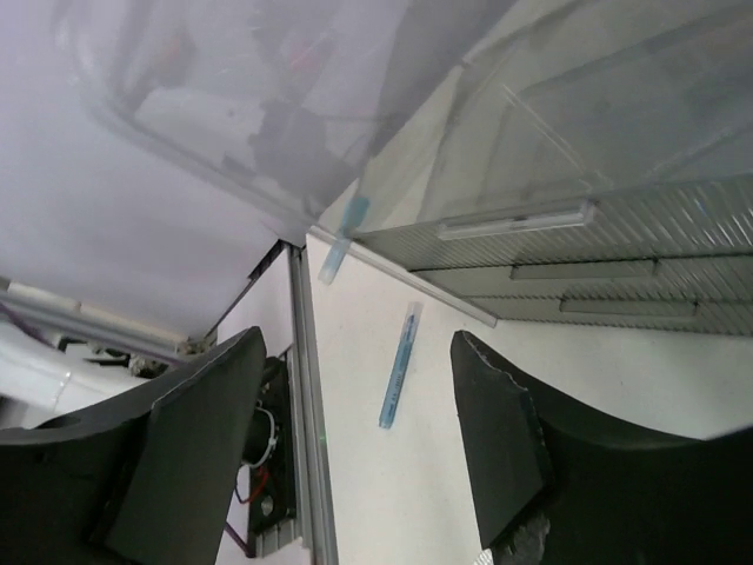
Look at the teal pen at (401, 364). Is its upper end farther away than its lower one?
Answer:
yes
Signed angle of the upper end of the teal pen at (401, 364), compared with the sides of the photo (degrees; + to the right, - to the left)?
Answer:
14
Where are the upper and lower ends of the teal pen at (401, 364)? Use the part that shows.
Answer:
(416, 302) and (384, 428)
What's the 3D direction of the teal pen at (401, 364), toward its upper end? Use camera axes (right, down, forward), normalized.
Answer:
(0.26, -0.92, 0.30)
